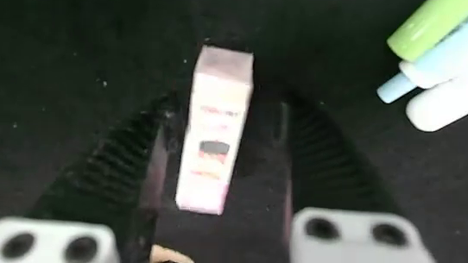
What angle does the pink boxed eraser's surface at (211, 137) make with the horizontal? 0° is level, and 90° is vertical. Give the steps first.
Normal (right, down, forward): [-0.07, 0.72, -0.69]
Up: [-0.05, 0.69, -0.72]
Result: 3 degrees
